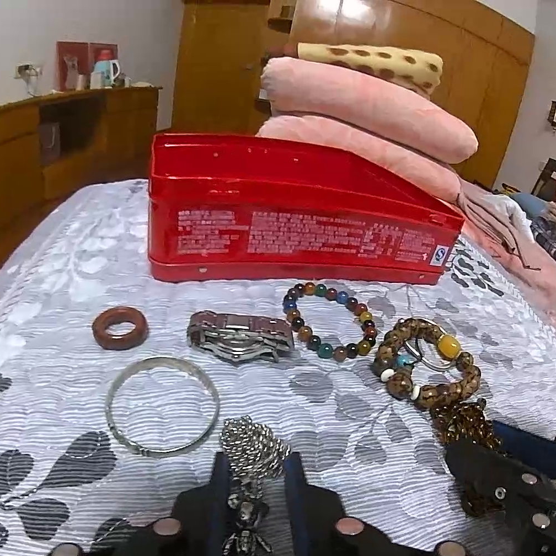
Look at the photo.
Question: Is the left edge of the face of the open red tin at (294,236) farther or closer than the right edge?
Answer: Closer

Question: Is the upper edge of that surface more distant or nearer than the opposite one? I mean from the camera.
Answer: Nearer

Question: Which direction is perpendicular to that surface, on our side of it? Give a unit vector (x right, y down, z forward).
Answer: [0.30, 0.52, -0.80]

